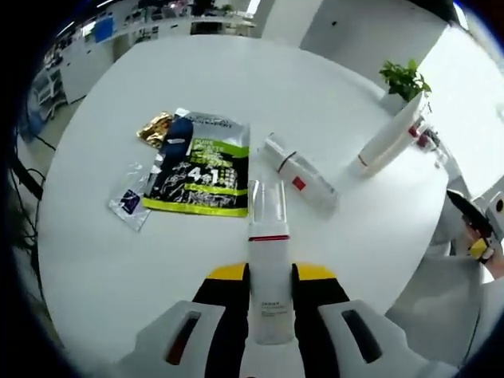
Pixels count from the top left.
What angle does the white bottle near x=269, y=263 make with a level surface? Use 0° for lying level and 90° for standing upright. 7 degrees
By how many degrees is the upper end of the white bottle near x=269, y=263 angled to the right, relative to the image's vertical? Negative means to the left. -3
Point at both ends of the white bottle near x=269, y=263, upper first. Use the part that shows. x=265, y=180 and x=273, y=344
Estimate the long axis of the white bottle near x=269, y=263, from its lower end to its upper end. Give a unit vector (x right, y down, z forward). [-0.02, -0.93, 0.37]
